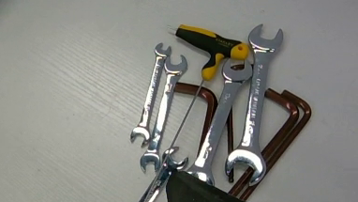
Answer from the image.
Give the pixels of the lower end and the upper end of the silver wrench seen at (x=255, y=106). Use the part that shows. (x=243, y=184) and (x=267, y=24)
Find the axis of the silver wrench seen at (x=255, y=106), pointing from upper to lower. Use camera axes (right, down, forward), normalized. [-0.17, 0.91, -0.38]
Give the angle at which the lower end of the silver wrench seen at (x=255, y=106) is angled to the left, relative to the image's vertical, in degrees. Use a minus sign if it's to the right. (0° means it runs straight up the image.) 9
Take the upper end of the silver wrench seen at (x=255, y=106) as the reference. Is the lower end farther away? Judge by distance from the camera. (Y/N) N
